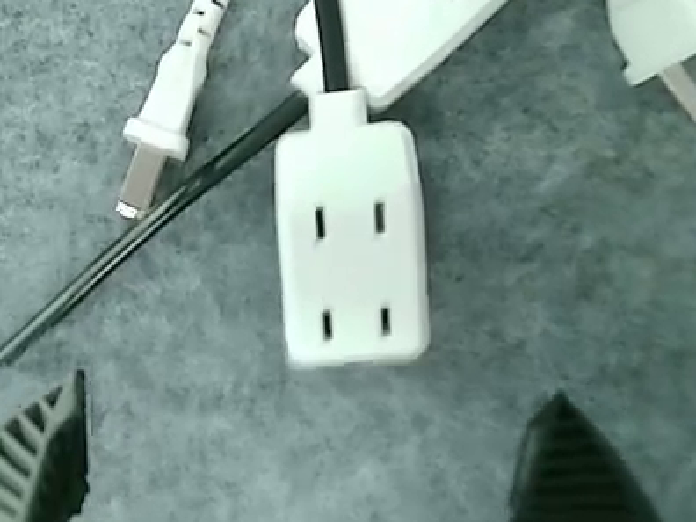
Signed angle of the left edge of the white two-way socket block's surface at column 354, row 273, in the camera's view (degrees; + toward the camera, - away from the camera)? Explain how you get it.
Normal (right, down, forward): x=0.13, y=0.07, z=-0.99
Result: 8
